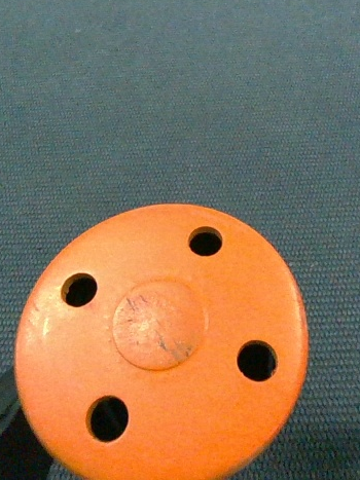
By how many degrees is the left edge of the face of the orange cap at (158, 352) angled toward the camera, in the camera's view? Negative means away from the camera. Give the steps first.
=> Normal (right, down, forward): [-0.11, -0.37, -0.92]
Result: -9
